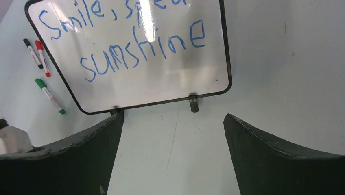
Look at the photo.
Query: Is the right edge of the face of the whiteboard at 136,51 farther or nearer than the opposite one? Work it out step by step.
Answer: Normal (right, down, forward): [-0.13, 0.48, -0.87]
Result: nearer
